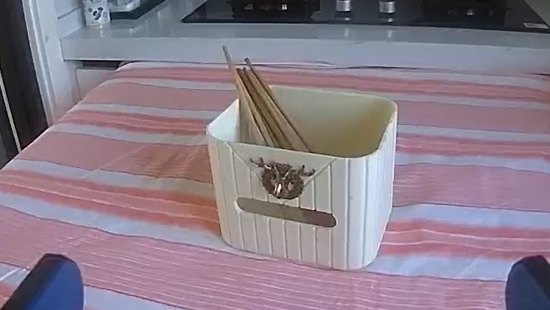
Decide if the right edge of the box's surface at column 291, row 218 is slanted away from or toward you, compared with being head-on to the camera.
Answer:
toward
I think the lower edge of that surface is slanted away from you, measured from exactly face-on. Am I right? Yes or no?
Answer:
yes
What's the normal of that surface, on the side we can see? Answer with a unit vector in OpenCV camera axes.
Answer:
(-0.37, 0.50, -0.78)
